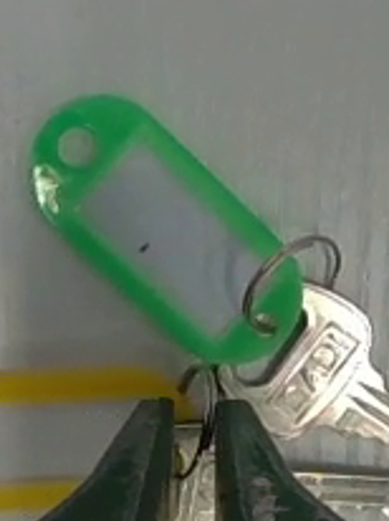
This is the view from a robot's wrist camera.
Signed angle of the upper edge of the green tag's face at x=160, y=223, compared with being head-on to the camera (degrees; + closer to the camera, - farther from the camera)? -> 7
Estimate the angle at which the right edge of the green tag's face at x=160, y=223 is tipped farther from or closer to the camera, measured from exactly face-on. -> Farther from the camera by 2°
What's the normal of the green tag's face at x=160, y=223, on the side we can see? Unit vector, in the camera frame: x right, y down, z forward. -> [0.07, 0.16, -0.99]
